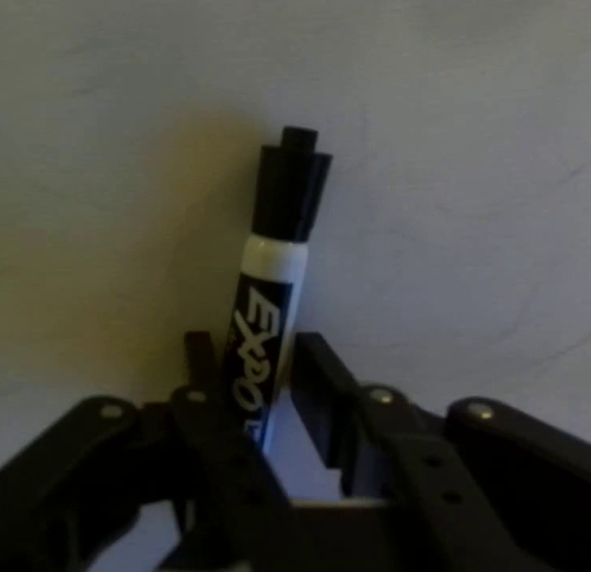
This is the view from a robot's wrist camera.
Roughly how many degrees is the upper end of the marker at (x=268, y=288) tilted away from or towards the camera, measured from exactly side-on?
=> 15° towards.
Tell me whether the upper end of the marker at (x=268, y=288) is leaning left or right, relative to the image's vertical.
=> Right.
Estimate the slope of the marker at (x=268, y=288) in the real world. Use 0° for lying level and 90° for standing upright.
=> 1°.
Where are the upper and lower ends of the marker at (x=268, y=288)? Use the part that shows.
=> (x=298, y=127) and (x=239, y=445)
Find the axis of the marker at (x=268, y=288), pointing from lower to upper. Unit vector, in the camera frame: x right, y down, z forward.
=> [0.18, -0.96, -0.22]
